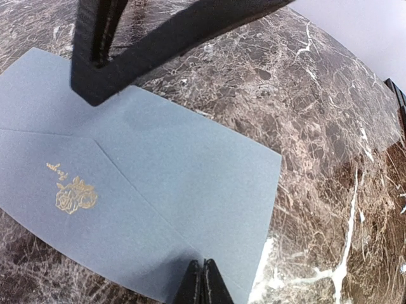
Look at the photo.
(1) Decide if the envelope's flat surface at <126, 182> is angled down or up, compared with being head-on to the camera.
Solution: Up.
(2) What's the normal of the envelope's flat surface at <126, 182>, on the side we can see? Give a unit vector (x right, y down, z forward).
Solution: x=0.27, y=-0.46, z=-0.85
